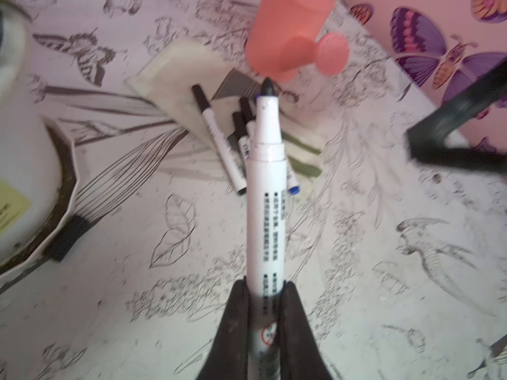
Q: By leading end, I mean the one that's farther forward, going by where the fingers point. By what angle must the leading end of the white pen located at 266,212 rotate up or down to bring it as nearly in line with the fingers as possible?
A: Turn it down by 67 degrees.
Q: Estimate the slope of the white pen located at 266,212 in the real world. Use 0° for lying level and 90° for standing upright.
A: 34 degrees.
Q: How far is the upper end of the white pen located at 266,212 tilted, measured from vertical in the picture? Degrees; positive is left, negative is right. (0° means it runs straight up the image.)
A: 0
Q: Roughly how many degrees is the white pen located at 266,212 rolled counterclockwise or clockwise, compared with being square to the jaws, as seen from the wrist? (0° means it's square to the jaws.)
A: 0 degrees.
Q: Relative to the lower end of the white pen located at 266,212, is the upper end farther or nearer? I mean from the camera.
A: Nearer.
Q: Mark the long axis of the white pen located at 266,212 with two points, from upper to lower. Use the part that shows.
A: 266,78 and 264,379
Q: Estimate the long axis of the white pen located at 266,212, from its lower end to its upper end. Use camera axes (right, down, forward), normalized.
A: x=0.00, y=-0.98, z=-0.20
